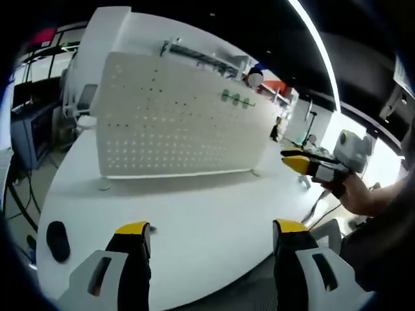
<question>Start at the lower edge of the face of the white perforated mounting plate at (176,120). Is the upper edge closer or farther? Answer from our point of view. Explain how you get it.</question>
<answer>Normal (right, down, forward): [0.48, 0.49, -0.73]
Result: closer</answer>
